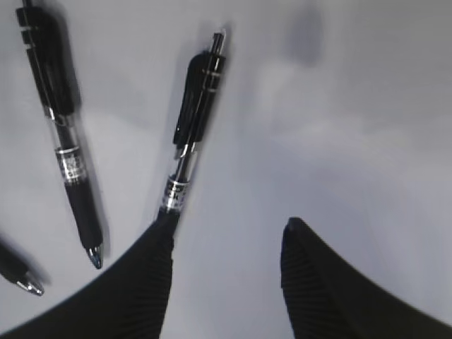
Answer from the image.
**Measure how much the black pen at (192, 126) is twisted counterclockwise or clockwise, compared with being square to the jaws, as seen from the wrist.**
clockwise by 16 degrees

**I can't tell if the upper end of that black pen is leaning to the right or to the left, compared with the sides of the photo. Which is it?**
to the right

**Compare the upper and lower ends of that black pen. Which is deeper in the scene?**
the lower end

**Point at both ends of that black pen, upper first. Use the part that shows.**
(216, 30) and (168, 219)

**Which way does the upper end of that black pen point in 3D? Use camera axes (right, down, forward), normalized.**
x=0.27, y=-0.91, z=-0.33

